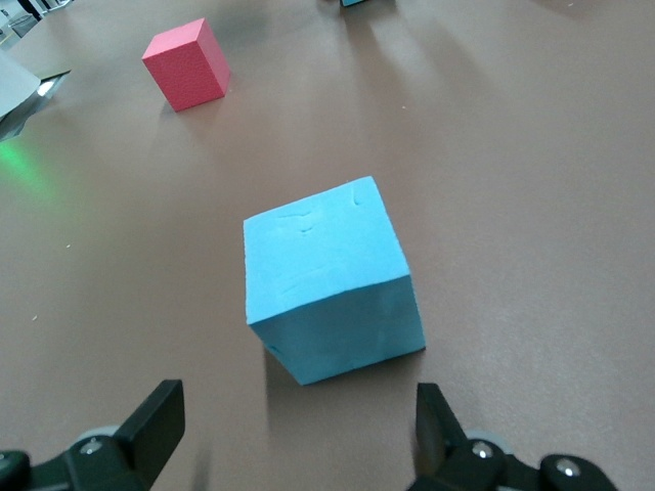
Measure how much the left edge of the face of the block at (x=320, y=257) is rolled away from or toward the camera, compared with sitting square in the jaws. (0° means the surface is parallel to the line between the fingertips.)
Away by 16°

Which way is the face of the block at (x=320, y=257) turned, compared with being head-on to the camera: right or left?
Left

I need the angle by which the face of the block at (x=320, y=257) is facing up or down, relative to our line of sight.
Up by 39°

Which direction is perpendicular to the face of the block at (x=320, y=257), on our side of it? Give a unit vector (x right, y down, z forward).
[-0.28, -0.62, -0.73]

